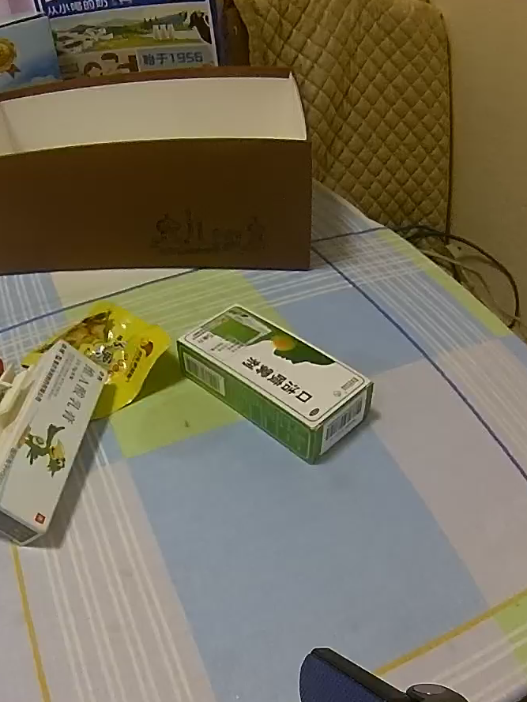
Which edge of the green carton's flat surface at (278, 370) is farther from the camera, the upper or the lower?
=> The upper edge.
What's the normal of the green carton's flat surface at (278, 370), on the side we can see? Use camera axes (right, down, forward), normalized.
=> [-0.02, -0.77, -0.64]
